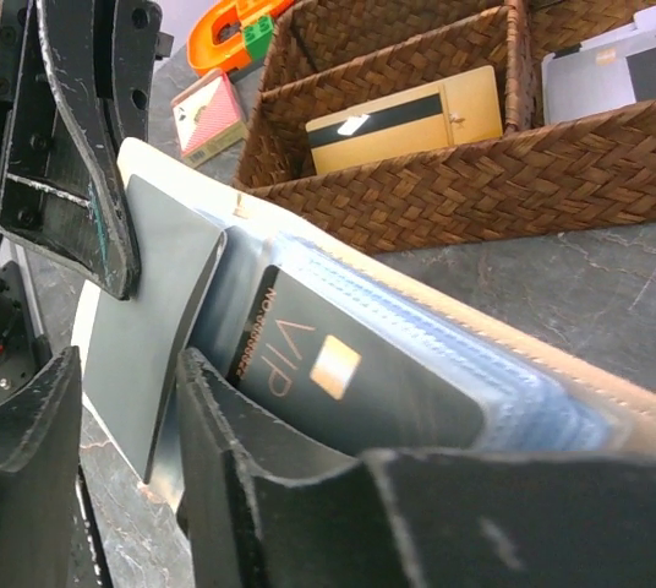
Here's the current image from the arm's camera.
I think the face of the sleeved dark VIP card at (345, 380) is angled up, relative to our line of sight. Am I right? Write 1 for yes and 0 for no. 0
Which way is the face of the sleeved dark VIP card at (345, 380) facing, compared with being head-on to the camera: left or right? Left
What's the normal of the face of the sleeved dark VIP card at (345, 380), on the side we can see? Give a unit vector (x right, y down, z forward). [-0.56, 0.10, -0.82]
